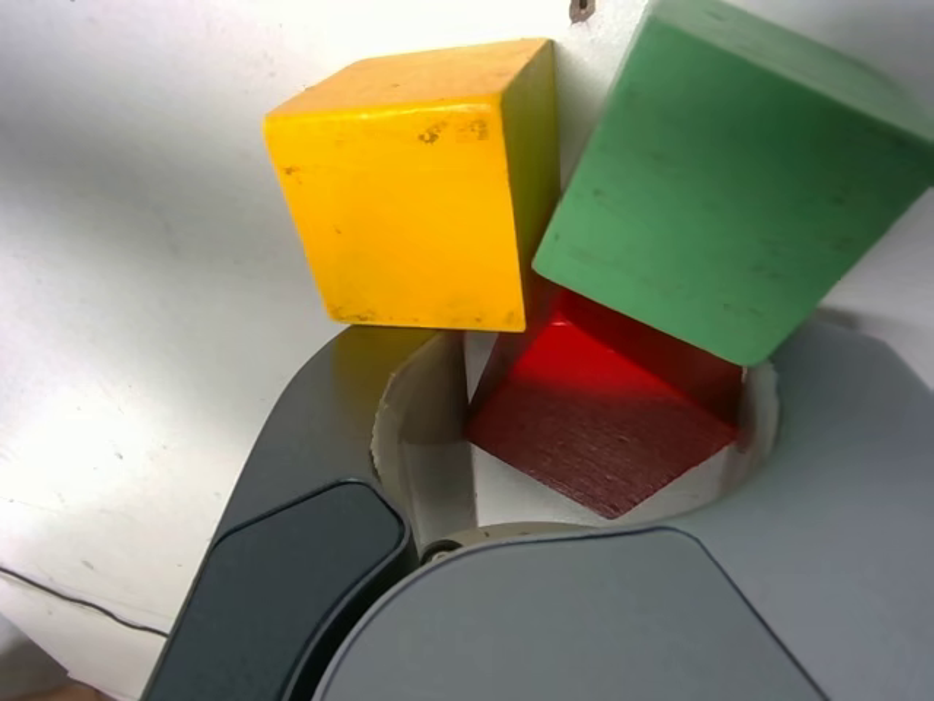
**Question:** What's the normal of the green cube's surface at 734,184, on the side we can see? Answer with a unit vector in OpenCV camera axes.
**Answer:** (-0.34, 0.60, -0.73)

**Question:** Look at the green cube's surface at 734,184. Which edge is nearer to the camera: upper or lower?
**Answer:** upper

